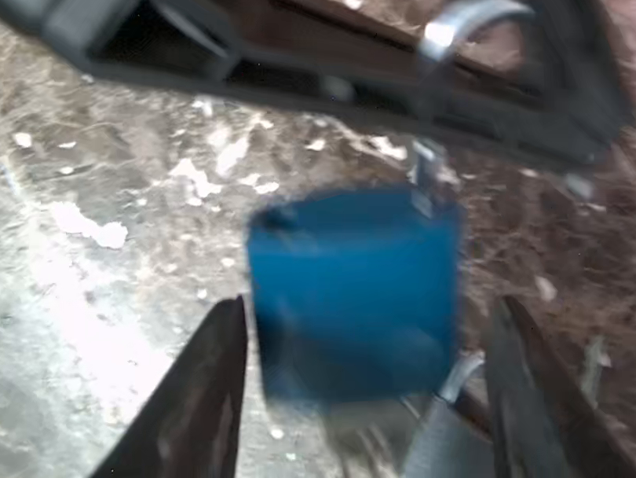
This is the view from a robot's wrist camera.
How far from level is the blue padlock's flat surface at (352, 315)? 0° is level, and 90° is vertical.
25°.
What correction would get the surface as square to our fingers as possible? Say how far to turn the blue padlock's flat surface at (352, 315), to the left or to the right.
Turn it 3° to the left.
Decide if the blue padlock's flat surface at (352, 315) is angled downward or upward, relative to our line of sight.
Downward.
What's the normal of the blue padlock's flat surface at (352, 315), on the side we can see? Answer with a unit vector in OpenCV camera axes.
x=-0.01, y=0.48, z=-0.88
